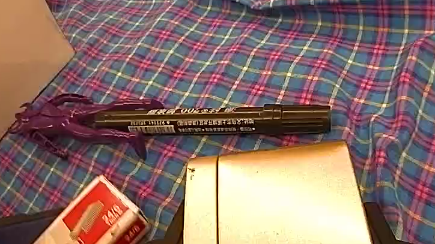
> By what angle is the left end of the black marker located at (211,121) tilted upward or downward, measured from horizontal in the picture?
0 degrees
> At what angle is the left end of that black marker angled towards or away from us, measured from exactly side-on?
away by 21 degrees
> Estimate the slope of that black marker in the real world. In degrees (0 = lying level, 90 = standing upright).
0 degrees
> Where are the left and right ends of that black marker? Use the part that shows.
(92,121) and (330,120)
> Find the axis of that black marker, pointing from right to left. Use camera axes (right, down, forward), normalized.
x=-0.95, y=0.00, z=0.31
